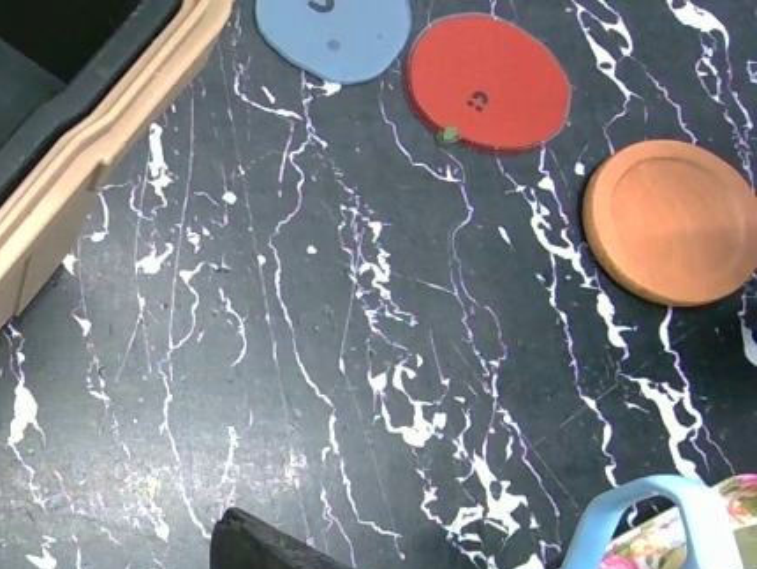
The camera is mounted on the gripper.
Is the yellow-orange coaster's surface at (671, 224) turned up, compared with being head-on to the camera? yes
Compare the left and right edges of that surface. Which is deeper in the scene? the right edge
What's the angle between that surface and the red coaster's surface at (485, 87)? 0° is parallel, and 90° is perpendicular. 1°
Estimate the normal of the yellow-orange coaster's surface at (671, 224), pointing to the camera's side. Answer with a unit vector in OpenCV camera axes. [0.47, -0.36, -0.81]
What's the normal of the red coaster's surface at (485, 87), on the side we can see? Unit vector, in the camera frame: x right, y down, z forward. [0.45, -0.37, -0.81]
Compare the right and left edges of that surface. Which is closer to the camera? the left edge
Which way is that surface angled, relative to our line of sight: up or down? up
